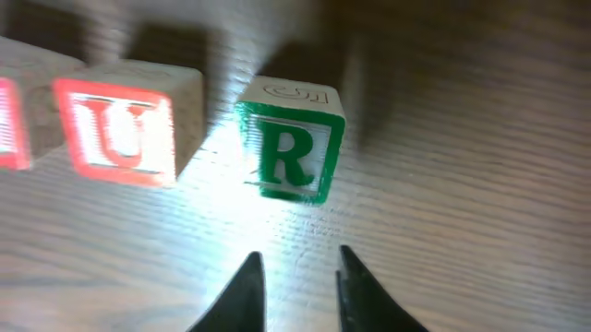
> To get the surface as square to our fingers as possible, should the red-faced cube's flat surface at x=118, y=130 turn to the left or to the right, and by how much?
Turn it right by 1 deg
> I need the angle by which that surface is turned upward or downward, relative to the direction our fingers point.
Down by 3 deg
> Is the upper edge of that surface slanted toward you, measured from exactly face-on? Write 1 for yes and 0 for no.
1
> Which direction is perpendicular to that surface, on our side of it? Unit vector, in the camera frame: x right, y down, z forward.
x=-0.02, y=0.47, z=-0.88
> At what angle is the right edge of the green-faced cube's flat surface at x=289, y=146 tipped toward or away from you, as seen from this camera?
Toward by 4 deg
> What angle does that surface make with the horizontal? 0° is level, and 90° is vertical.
2 deg
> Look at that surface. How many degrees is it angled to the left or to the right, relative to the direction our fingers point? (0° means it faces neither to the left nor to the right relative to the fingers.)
Left by 2 deg
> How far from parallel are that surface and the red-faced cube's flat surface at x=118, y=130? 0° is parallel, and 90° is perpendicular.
2 deg
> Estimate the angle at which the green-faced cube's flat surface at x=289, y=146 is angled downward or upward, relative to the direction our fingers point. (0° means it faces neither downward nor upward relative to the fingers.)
Down by 2 deg
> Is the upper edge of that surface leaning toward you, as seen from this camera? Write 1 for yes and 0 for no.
1
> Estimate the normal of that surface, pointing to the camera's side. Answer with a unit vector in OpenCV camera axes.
x=-0.04, y=0.44, z=-0.90
